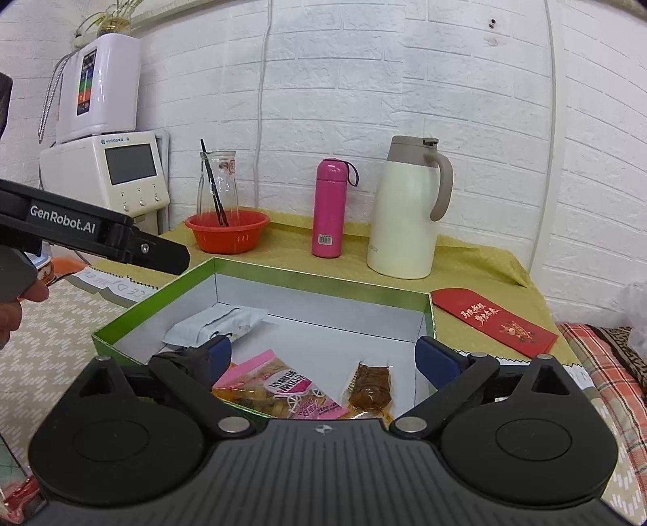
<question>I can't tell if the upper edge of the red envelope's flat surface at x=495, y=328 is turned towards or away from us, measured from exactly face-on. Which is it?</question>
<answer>away from us</answer>
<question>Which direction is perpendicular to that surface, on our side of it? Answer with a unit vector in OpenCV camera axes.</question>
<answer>[0.05, -0.93, -0.36]</answer>
